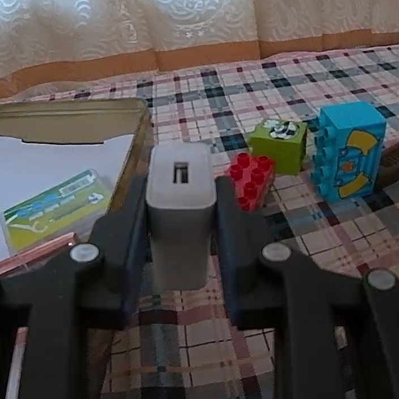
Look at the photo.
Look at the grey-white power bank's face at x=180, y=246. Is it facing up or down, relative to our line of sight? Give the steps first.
Normal (right, down, forward): (0.07, 0.71, -0.71)
Result: Down.

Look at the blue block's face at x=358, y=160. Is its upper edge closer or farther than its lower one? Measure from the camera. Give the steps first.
Normal (right, down, forward): (0.03, 0.67, -0.74)
Result: Closer.

